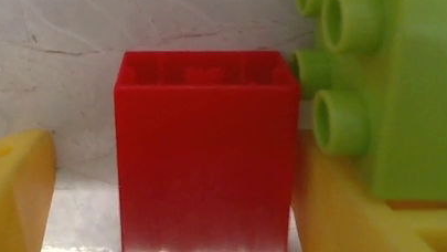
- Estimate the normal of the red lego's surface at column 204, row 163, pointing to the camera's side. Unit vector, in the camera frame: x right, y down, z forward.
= [0.10, 0.51, -0.86]
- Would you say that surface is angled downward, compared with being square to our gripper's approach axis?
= no
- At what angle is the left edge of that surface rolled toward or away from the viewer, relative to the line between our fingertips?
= away by 1 deg
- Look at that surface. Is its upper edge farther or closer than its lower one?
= closer
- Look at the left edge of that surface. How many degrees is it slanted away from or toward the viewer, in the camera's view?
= toward by 4 deg
